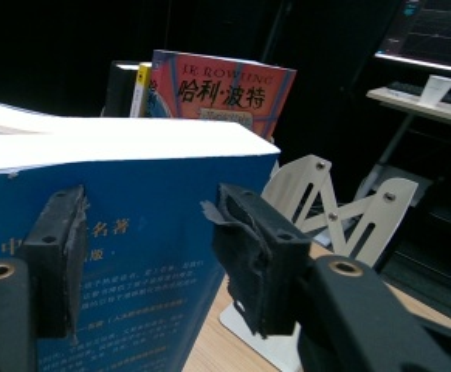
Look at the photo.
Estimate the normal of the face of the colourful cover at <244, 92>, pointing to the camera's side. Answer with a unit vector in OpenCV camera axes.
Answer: x=0.50, y=0.48, z=-0.73
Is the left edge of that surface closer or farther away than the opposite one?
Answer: Closer
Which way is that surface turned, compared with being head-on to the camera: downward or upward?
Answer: Downward
